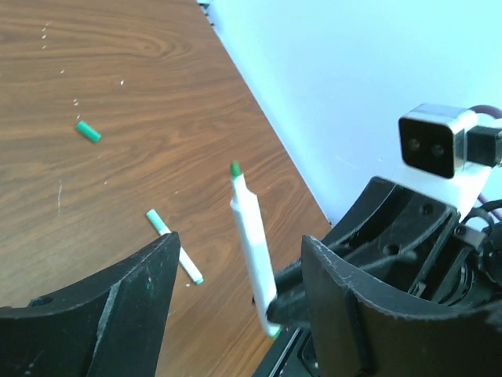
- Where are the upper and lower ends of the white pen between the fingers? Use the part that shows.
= (235,161) and (274,337)
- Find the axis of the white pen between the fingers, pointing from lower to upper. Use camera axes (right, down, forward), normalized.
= (-0.19, -0.90, -0.40)
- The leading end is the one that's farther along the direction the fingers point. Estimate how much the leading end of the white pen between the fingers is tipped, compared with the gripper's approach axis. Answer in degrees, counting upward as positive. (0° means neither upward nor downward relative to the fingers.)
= 66
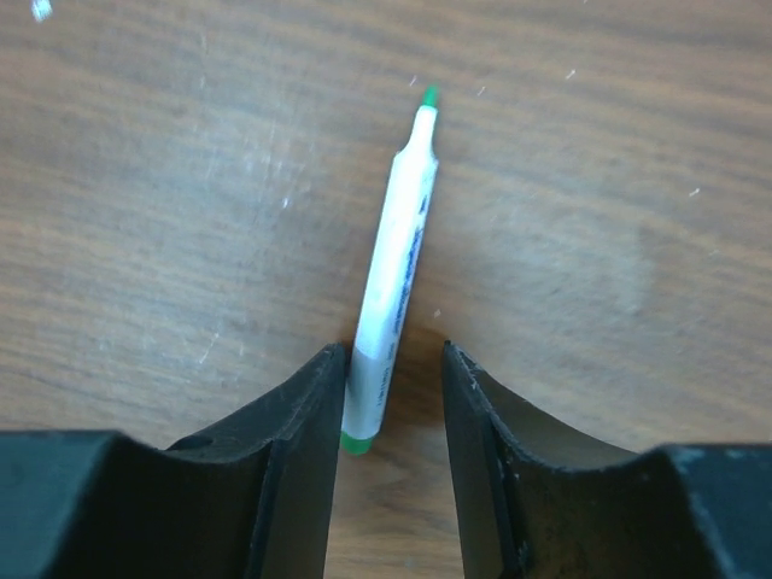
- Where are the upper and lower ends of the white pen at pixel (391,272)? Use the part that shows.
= (431,85) and (353,453)
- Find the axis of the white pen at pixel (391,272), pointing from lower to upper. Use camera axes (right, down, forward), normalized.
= (0.20, -0.97, -0.15)
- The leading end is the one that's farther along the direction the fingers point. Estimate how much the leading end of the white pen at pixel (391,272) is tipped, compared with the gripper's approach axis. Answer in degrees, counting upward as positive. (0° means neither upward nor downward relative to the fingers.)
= 49
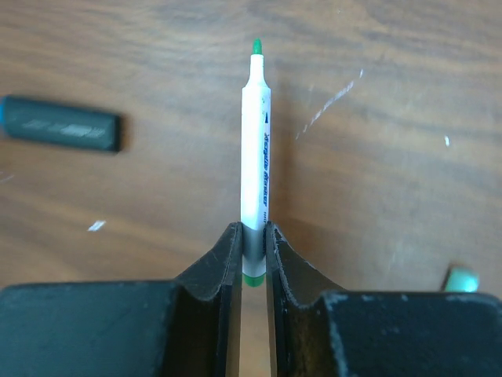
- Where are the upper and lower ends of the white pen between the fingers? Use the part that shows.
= (257,39) and (252,286)
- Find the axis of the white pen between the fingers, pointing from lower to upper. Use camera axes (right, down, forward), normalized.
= (0.02, -0.99, -0.11)
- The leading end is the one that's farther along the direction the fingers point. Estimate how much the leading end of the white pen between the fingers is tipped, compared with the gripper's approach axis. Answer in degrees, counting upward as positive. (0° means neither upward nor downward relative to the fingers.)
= 47
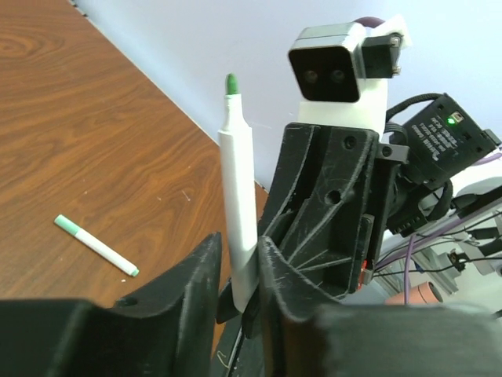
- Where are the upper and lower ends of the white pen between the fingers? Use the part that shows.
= (232,74) and (245,311)
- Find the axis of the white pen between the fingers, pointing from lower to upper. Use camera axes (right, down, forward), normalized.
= (-0.04, -0.94, -0.34)
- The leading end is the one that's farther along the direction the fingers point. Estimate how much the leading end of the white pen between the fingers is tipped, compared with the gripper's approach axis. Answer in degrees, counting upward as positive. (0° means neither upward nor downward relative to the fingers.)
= 62
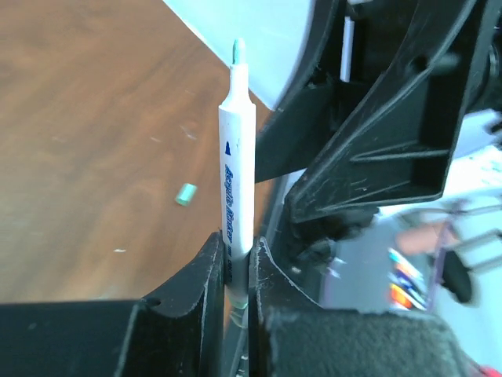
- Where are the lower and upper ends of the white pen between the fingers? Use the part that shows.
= (237,308) and (238,38)
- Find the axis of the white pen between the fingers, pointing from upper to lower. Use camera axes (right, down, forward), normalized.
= (-0.02, 0.90, 0.44)
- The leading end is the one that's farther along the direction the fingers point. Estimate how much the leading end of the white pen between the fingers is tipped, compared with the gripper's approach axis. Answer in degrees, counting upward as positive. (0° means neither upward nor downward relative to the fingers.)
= 68
